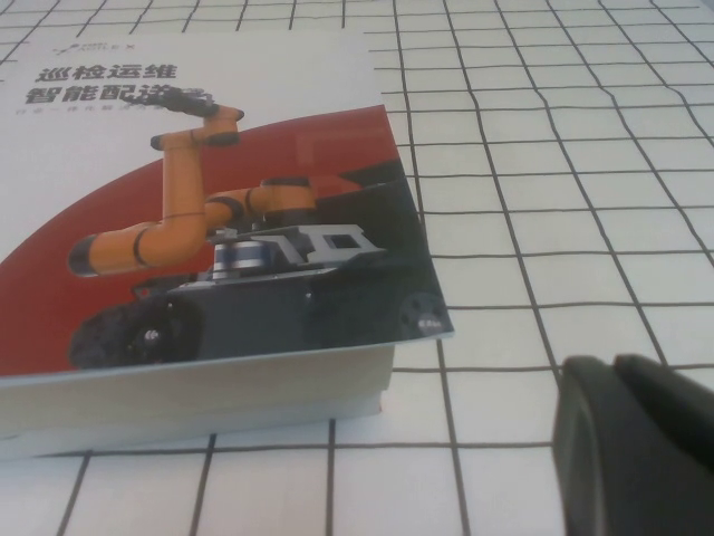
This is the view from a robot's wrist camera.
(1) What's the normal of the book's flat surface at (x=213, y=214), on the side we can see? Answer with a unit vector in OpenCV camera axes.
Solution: x=0.00, y=-0.77, z=-0.64
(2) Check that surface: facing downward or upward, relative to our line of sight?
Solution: up
